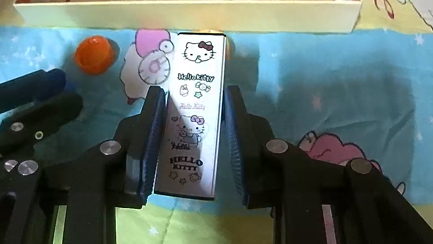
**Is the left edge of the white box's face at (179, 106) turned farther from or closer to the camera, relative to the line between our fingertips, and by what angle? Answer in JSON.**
{"direction": "farther", "degrees": 8}

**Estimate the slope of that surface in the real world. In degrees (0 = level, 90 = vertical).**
8 deg

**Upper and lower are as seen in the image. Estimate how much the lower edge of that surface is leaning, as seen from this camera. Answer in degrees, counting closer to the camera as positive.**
15

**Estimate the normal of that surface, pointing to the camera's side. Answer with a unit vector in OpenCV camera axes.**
[-0.07, -0.21, -0.98]

